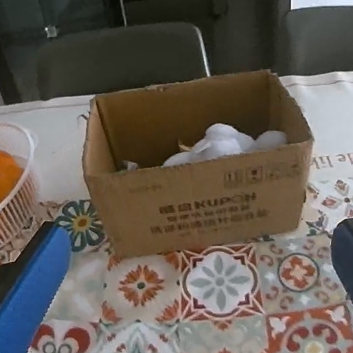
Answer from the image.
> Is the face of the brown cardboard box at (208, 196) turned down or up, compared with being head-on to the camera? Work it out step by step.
Normal (right, down, forward): x=0.08, y=0.71, z=-0.70
Result: Down
